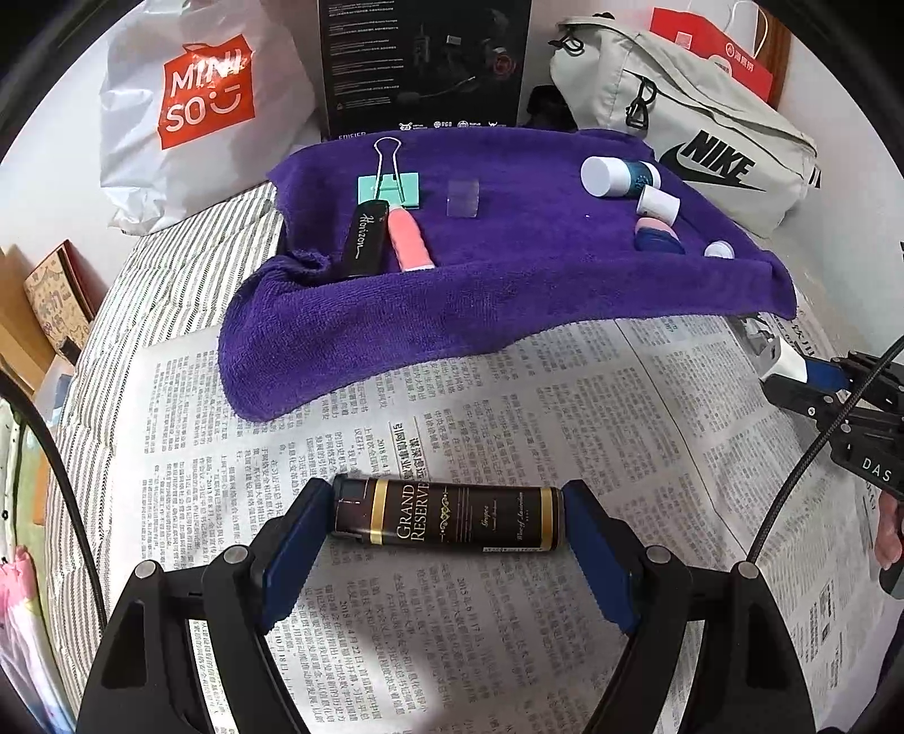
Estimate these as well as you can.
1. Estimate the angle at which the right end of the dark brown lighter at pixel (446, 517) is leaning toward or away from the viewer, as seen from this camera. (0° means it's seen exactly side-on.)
0°.
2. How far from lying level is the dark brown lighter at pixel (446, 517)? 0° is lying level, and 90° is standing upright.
1°.
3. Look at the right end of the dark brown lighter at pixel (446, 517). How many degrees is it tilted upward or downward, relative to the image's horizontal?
5° downward.
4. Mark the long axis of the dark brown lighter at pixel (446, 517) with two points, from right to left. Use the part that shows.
(564, 521) and (329, 502)
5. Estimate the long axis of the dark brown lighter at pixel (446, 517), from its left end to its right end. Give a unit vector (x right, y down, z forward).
[1.00, 0.07, -0.02]
